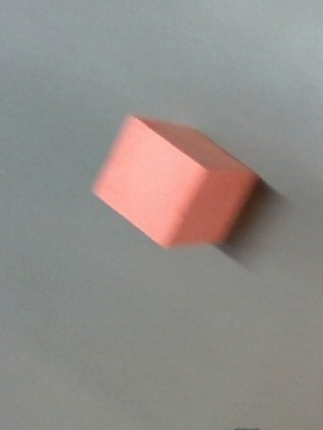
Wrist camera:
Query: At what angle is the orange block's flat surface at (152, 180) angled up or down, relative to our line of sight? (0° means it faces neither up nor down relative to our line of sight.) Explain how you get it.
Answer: Normal (right, down, forward): [-0.64, -0.01, -0.77]
Result: up by 4°
